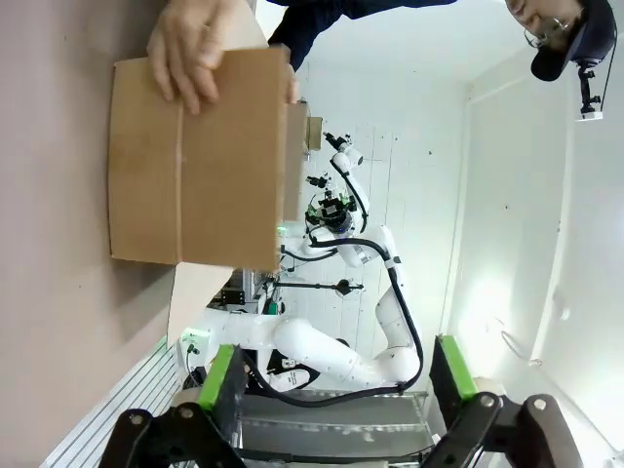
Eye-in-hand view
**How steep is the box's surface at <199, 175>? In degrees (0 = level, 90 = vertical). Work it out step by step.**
Normal (right, down, forward): x=-0.07, y=0.23, z=-0.97
Up: x=1.00, y=0.06, z=-0.06
Result: 90°.

